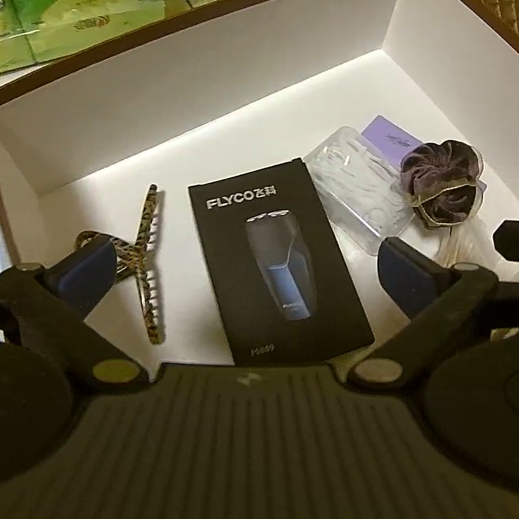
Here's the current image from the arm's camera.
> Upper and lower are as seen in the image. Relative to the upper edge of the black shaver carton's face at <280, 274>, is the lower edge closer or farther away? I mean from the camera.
closer
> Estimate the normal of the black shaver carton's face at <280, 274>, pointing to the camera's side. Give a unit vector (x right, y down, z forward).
[0.07, -0.33, -0.94]
